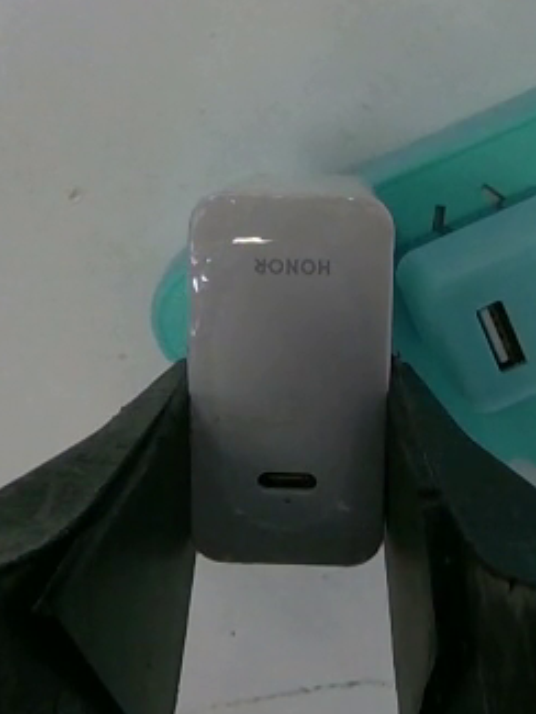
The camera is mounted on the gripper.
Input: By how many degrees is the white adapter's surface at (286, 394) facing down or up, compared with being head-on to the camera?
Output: down by 17°
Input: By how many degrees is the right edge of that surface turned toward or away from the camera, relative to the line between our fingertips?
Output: 0°
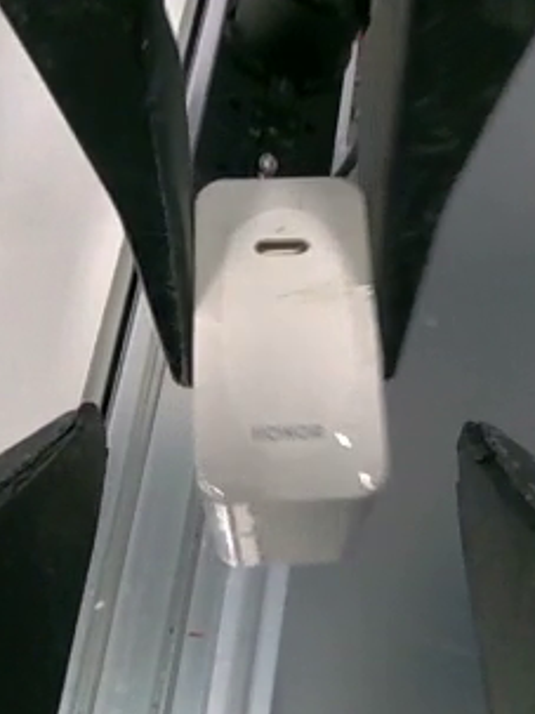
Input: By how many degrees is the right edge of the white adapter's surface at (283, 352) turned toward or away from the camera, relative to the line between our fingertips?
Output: away by 2°
